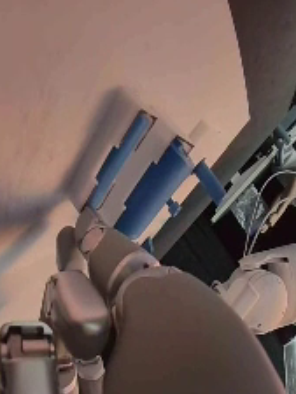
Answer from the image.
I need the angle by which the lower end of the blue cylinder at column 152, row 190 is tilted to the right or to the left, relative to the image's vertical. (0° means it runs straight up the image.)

39 deg left

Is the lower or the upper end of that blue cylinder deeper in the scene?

lower

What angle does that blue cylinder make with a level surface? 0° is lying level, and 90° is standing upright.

3 deg

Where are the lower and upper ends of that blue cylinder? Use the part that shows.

column 119, row 232 and column 187, row 148

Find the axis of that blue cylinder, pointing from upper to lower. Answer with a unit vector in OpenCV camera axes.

x=-0.67, y=0.67, z=0.33

